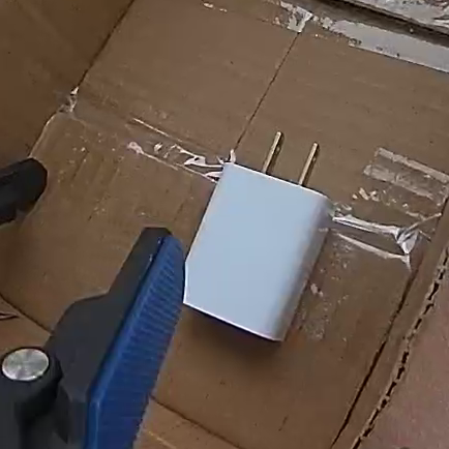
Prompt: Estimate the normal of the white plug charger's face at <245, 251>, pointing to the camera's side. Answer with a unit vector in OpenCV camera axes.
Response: (-0.28, -0.18, -0.94)

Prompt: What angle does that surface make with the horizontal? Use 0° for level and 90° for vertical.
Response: 4 degrees

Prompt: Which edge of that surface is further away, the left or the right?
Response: left

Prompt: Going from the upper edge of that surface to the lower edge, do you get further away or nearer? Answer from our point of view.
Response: nearer

